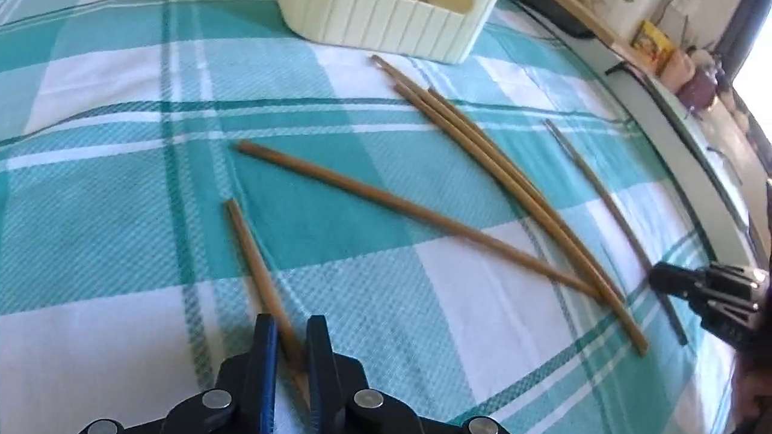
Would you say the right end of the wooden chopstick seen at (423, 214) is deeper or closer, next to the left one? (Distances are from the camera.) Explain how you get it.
Ends: right (602, 298); left (235, 143)
Axis, left to right (right, down, forward): [0.91, 0.36, 0.20]
Result: deeper

